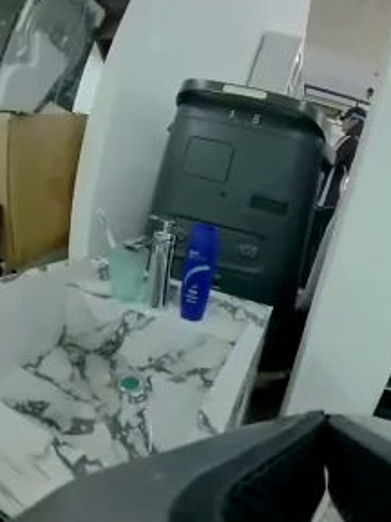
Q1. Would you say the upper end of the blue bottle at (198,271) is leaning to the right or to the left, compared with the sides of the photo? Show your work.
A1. Ends: upper (207,223); lower (191,320)
Result: to the right

